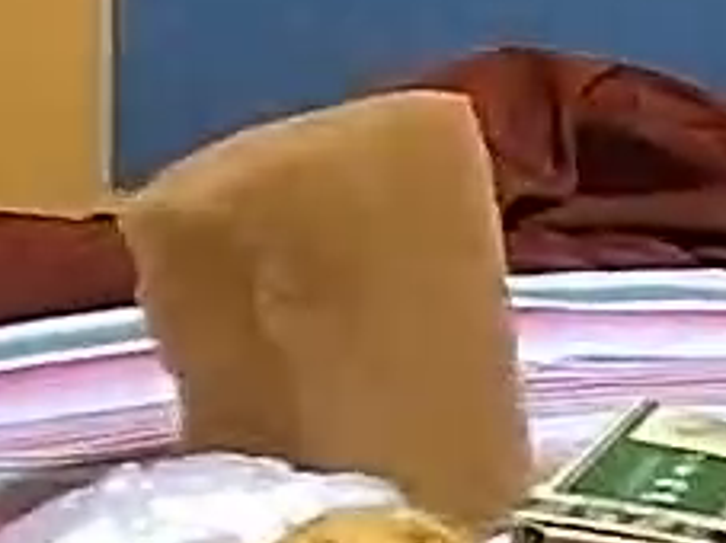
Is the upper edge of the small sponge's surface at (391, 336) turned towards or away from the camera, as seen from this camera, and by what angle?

Towards by 2°.

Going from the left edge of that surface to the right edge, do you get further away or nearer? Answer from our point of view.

Further away.

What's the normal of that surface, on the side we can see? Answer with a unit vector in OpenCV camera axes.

x=0.58, y=0.00, z=-0.81

